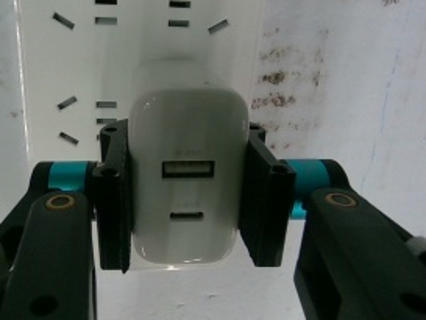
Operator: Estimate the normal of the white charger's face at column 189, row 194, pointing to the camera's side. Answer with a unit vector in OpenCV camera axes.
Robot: (0.22, 0.35, -0.91)
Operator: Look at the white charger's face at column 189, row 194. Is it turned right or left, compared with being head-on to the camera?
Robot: Right
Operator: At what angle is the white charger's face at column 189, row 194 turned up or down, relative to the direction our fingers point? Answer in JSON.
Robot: {"direction": "none", "degrees": 0}
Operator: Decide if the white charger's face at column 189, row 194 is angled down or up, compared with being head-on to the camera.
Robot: Down
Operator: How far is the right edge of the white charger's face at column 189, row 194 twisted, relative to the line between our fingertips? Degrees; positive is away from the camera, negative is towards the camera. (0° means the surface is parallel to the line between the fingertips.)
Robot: 2
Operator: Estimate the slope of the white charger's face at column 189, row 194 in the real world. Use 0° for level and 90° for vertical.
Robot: 4°
